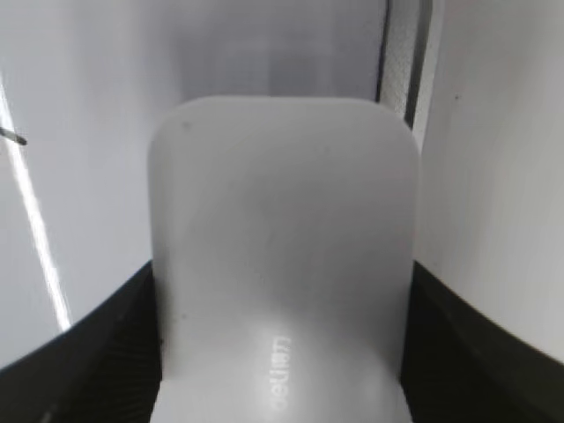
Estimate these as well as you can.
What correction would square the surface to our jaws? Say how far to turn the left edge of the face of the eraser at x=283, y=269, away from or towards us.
Turn it towards us by 1°
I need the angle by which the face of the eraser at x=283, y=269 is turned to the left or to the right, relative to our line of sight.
0°
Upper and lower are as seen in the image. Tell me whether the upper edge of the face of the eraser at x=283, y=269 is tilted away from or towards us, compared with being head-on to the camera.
Towards us
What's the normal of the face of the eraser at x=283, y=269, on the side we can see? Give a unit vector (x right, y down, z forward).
(0.00, 0.22, -0.98)
